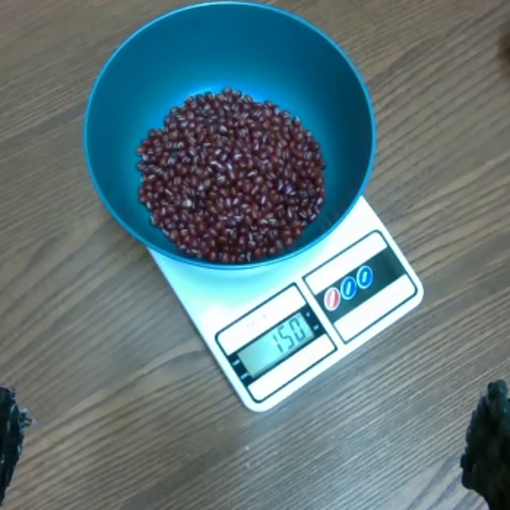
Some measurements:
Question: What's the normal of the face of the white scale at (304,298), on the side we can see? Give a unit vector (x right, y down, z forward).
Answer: [0.11, -0.13, -0.99]

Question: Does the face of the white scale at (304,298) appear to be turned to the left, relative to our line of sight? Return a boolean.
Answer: false

